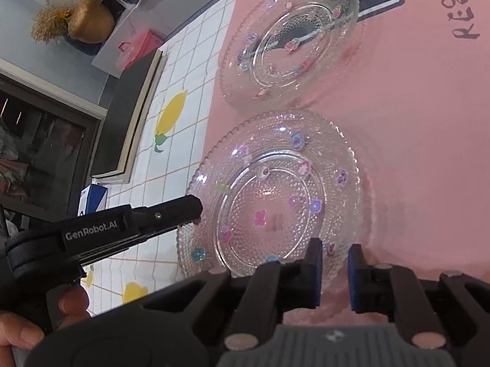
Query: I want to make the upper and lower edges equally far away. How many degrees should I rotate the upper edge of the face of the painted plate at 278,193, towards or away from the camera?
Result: turn it 16° towards the camera
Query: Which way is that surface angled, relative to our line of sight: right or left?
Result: left
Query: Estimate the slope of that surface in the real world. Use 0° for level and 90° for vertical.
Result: 8°
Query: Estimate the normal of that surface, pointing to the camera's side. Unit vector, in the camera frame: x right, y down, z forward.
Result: (-0.61, -0.26, -0.75)
